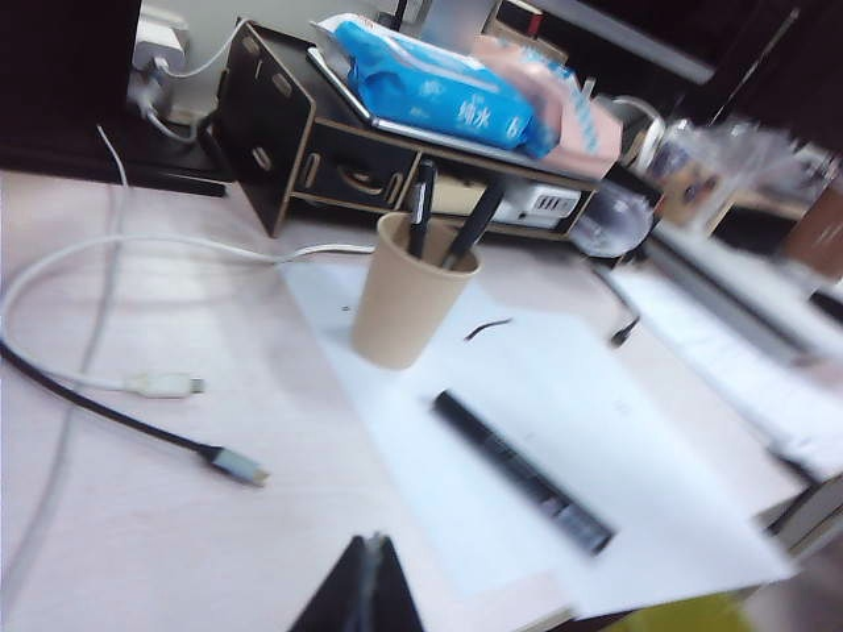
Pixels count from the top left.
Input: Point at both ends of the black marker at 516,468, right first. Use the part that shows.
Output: 604,547 and 437,396
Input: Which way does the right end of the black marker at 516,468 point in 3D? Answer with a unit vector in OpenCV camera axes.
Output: x=0.70, y=0.59, z=-0.39
